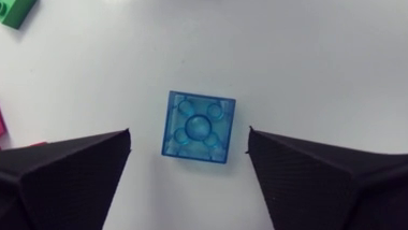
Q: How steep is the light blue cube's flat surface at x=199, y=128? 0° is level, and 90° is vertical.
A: 3 deg
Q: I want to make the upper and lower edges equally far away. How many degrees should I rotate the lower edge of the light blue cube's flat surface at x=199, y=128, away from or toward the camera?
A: turn it toward the camera by 5 deg
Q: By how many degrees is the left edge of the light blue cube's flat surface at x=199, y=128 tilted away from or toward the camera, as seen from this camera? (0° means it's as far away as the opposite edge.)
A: 0 deg
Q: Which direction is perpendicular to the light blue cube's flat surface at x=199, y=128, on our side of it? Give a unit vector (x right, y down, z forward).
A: [0.02, 0.03, -1.00]
